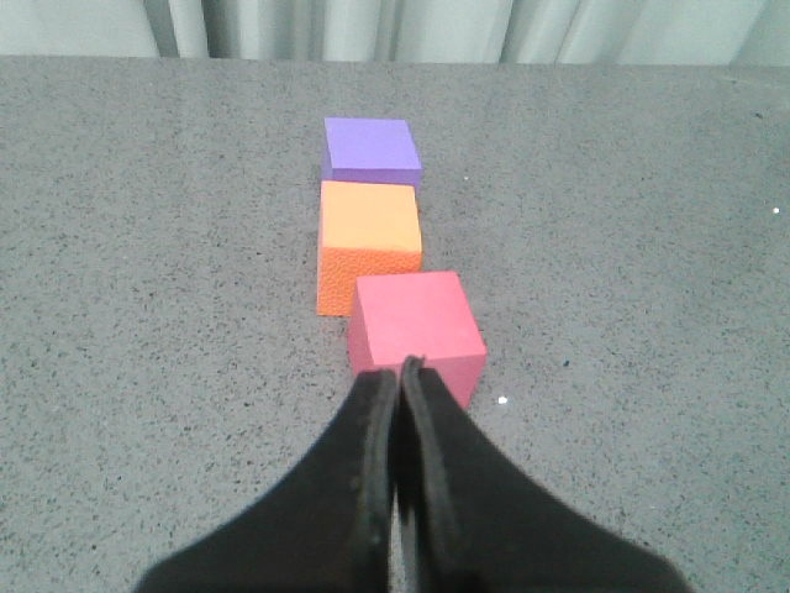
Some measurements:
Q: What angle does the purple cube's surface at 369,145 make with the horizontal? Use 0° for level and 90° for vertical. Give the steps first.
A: Normal (right, down, forward): (0.13, -0.67, -0.74)
Up: (0.13, -0.67, -0.73)
Result: 0 deg.
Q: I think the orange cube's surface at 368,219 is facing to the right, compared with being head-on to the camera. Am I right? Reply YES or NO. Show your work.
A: Normal (right, down, forward): (0.12, -0.67, -0.74)
Result: YES
